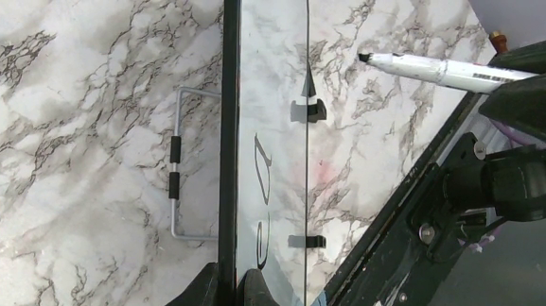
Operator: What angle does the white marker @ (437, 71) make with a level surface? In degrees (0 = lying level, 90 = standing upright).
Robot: 30 degrees.
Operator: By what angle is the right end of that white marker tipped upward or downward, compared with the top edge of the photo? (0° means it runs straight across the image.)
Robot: 10 degrees down.
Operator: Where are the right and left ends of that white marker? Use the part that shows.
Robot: (529, 86) and (358, 57)
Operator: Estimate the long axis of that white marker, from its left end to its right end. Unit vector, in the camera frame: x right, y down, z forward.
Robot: [0.98, 0.19, -0.07]
